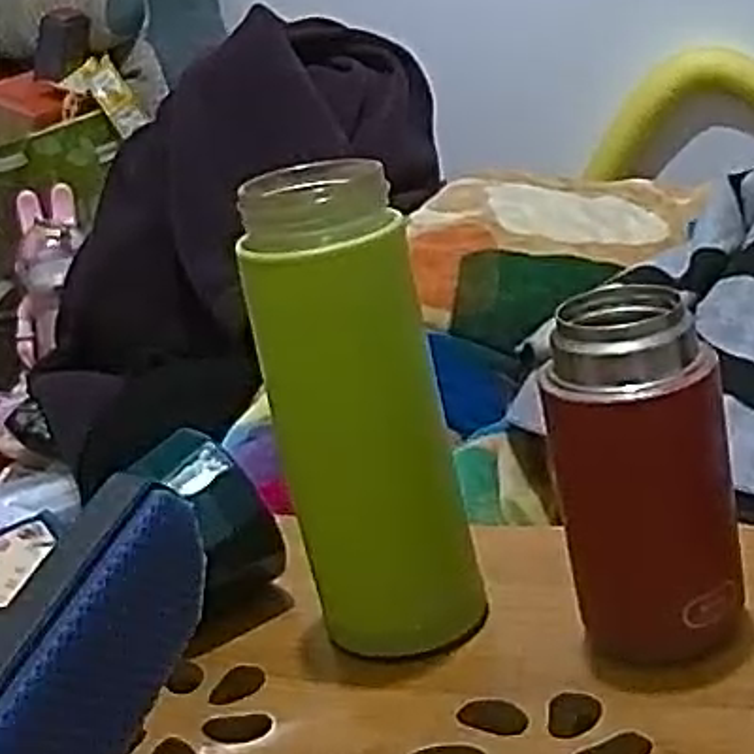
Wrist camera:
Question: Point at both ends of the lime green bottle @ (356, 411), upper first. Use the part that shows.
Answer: (299, 165) and (424, 653)

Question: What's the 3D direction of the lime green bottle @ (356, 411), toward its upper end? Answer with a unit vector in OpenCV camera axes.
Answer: x=-0.22, y=-0.92, z=-0.33

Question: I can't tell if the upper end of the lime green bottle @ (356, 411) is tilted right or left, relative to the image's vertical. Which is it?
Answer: left

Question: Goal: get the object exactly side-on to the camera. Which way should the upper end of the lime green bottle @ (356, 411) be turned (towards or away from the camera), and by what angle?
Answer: turn it 22 degrees away from the camera

